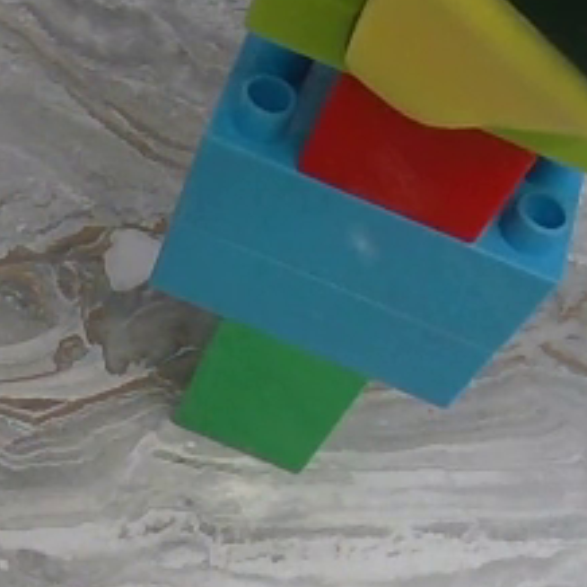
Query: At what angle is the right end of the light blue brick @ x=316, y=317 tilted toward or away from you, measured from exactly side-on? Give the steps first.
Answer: Ends: right x=474, y=384; left x=162, y=253
Axis, left to right (right, down, forward): x=0.92, y=0.40, z=0.02
Result: 3 deg away
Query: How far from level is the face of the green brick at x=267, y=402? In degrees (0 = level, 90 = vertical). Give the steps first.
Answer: Normal (right, down, forward): x=-0.23, y=0.67, z=-0.71
Up: x=0.34, y=-0.61, z=-0.72
Result: 89 deg
